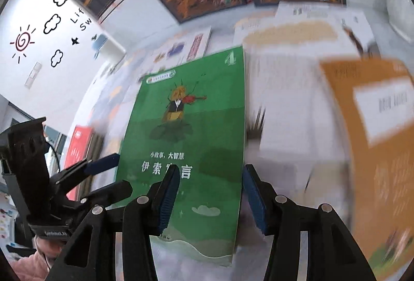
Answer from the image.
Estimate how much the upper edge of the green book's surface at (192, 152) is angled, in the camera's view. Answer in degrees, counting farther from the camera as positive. 17
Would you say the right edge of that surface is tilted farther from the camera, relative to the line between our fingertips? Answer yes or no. no
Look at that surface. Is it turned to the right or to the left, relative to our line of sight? left
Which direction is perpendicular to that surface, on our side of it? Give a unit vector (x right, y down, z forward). (-0.46, -0.30, -0.84)
